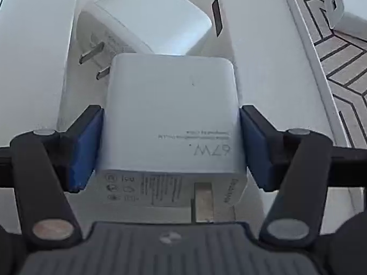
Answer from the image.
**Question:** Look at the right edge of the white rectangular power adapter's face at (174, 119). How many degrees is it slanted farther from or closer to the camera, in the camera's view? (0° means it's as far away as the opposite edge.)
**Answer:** 3° farther

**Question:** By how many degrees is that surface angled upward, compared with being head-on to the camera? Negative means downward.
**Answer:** 33

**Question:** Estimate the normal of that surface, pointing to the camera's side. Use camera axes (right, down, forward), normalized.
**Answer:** x=0.06, y=-0.51, z=-0.86

